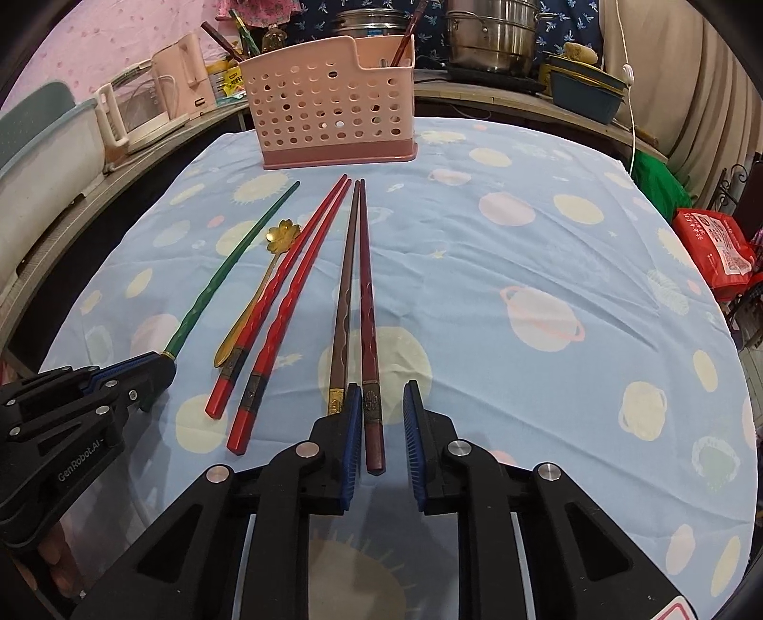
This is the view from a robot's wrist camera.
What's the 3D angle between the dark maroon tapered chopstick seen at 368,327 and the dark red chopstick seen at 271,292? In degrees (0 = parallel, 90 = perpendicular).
15 degrees

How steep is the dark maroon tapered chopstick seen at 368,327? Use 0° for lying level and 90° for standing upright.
0 degrees

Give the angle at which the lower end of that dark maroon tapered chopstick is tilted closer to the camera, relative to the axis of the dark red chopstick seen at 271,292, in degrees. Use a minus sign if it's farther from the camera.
3

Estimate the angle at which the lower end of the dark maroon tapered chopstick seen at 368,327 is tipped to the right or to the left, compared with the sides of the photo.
right by 3 degrees

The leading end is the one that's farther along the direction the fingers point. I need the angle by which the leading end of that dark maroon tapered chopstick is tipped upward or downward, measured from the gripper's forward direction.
up by 37 degrees

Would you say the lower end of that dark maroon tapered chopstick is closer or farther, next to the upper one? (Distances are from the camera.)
closer

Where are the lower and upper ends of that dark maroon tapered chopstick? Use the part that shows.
376,475 and 362,179

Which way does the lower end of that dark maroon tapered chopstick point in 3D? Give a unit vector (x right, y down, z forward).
[0.06, 0.76, -0.64]

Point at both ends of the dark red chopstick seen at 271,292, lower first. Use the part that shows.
211,417 and 346,174

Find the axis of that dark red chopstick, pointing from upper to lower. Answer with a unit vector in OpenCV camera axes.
[-0.20, 0.76, -0.62]

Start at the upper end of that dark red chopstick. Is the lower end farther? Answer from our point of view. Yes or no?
no

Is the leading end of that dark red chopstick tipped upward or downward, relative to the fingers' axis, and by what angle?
up by 38 degrees

